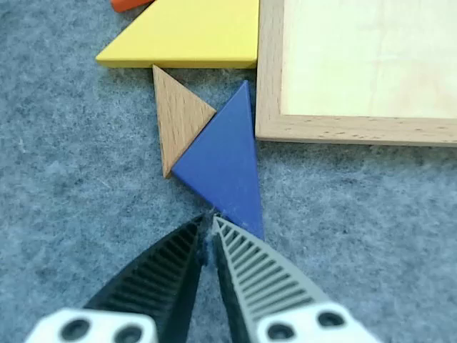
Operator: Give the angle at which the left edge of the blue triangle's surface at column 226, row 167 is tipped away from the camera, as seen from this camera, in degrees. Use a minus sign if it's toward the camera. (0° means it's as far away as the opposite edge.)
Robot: 4
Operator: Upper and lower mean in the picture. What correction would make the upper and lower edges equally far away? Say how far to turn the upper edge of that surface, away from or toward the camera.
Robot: turn it toward the camera by 6 degrees
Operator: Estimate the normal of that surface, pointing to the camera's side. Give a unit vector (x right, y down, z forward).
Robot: x=-0.07, y=-0.10, z=-0.99
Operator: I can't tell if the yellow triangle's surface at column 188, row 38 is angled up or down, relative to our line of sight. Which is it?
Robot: up
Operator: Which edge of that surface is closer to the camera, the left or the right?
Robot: right
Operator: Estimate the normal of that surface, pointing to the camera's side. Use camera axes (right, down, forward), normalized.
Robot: x=-0.09, y=-0.09, z=-0.99
